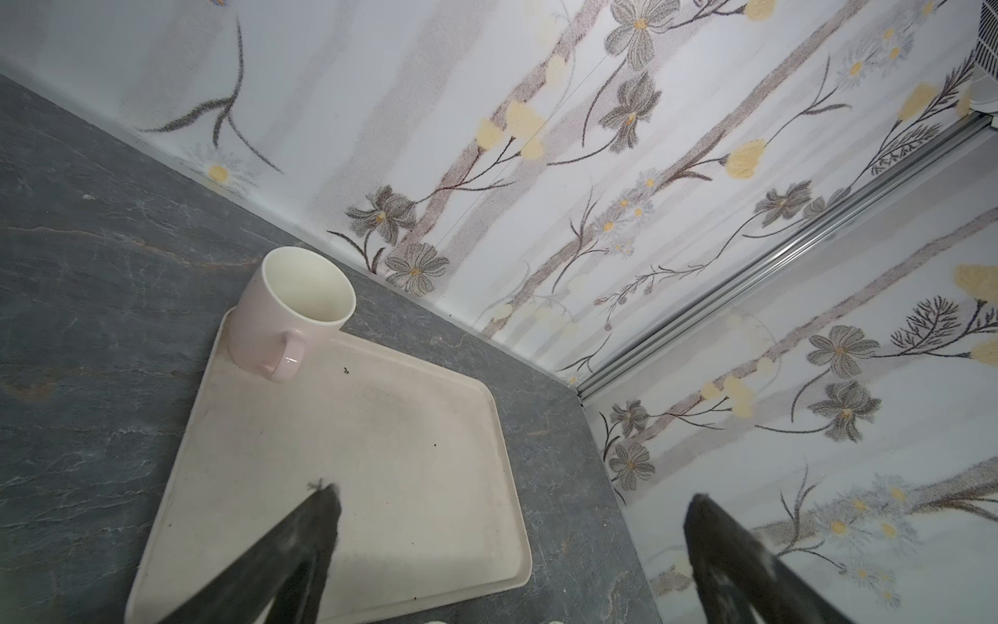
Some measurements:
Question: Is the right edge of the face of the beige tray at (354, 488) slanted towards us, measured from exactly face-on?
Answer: No.

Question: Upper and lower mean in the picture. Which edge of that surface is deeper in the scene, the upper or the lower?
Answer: The upper edge.

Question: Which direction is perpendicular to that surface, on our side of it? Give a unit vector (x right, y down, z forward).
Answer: x=0.71, y=-0.58, z=-0.40

